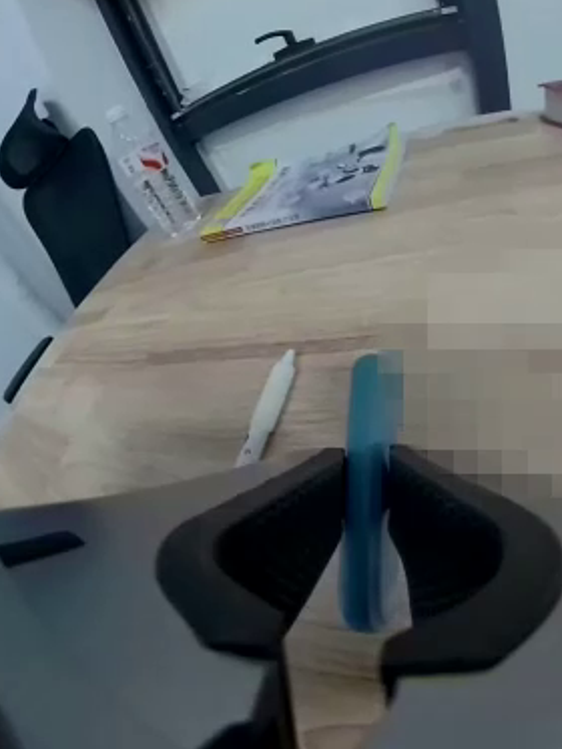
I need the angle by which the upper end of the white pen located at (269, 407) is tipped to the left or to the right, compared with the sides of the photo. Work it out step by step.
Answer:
Ends: upper (293, 350); lower (245, 468)
Result: To the right by 22°
